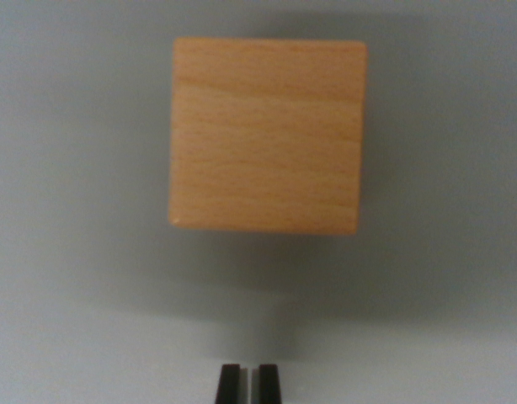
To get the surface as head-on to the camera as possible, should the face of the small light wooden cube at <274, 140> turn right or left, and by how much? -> turn it 1 degree right
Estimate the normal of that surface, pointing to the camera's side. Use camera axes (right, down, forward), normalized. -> [-0.05, 0.03, -1.00]
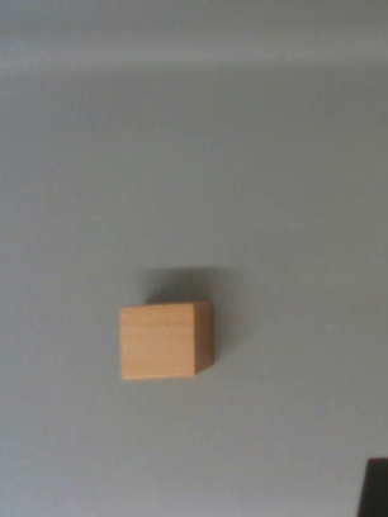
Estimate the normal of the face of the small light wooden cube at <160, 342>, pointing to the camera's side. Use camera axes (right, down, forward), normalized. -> [-0.27, 0.00, -0.96]
